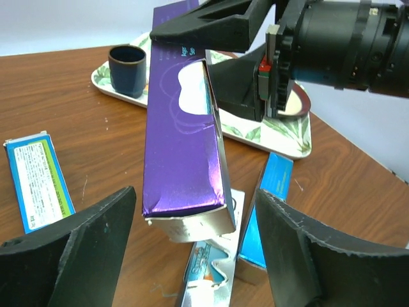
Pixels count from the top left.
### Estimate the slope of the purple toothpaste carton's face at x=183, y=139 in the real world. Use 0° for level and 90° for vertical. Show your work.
Normal (right, down, forward): x=-0.19, y=-0.52, z=-0.83
Up: x=0.22, y=-0.67, z=-0.71
Result: 26°.

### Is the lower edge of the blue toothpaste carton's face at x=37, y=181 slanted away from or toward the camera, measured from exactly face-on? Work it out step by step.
Normal (right, down, forward): x=0.19, y=-0.67, z=-0.72
Result: Toward.

